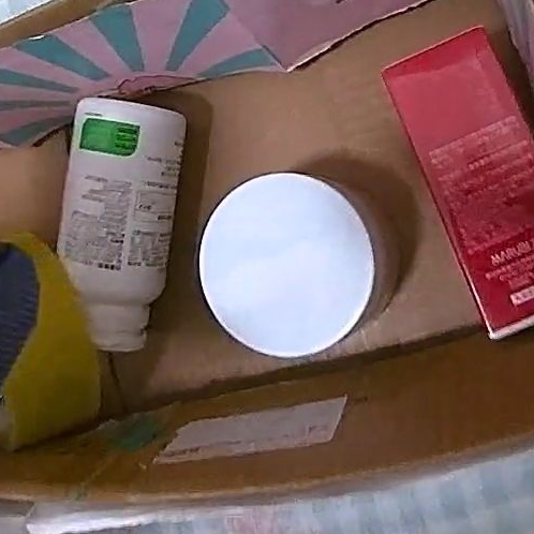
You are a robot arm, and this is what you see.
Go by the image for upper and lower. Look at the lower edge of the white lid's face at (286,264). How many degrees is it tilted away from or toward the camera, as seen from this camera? Away from the camera by 4 degrees
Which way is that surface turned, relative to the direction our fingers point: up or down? Up
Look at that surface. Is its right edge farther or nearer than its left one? Nearer
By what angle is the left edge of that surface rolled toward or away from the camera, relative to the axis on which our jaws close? Away from the camera by 20 degrees
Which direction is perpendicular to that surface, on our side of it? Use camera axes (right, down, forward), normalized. [-0.39, 0.07, -0.92]
